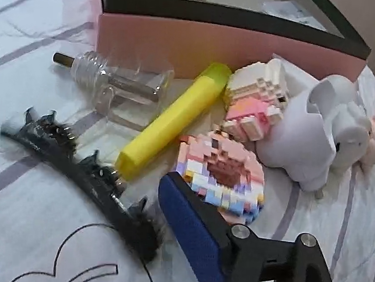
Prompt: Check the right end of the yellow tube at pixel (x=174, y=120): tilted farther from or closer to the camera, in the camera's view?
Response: farther

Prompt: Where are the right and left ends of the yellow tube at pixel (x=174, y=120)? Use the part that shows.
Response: (x=227, y=67) and (x=117, y=170)

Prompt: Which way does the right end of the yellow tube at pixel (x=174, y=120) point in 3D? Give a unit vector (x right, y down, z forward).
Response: (0.57, -0.57, 0.60)

